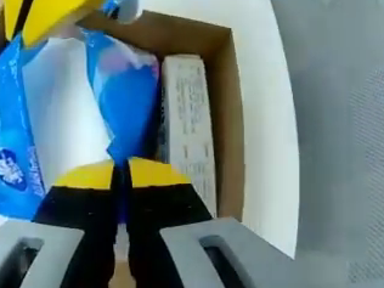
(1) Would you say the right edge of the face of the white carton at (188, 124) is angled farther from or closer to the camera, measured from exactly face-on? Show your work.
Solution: Normal (right, down, forward): (0.27, -0.24, -0.93)
Result: Farther from the camera.
